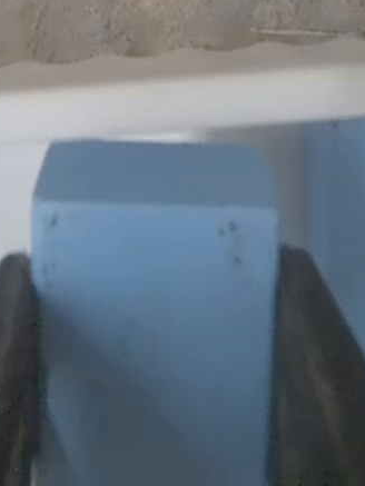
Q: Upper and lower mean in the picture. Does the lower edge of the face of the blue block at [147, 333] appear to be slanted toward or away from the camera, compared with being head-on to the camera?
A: away
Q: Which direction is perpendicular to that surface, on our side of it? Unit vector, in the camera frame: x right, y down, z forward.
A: [0.03, 0.43, -0.90]
